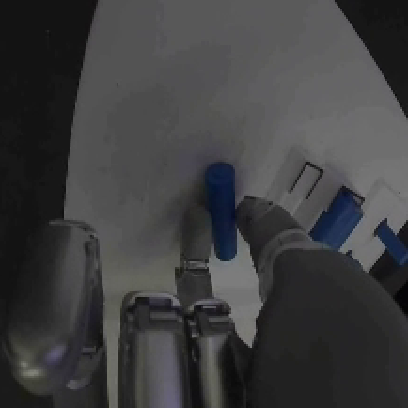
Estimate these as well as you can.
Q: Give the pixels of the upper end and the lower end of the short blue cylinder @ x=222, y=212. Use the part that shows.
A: x=218, y=162 and x=227, y=260
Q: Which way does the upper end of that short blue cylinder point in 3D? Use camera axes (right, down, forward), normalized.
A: x=-0.14, y=-0.72, z=-0.68
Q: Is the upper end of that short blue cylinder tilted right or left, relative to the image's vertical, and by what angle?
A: 6° left.
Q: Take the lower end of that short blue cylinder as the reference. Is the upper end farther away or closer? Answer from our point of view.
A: Closer.
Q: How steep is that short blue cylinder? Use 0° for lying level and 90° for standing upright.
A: 3°.
